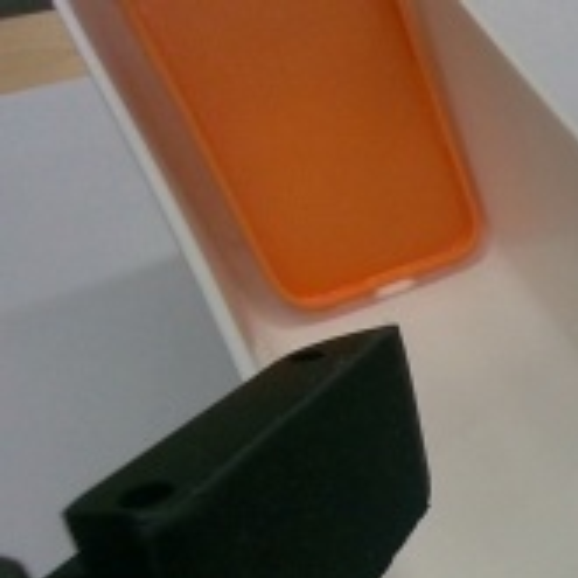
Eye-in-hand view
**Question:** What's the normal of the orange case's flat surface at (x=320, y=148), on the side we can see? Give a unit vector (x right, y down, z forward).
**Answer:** (0.09, 0.23, -0.97)

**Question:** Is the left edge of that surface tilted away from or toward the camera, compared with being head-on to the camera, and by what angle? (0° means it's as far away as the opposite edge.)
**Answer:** Toward the camera by 7°.

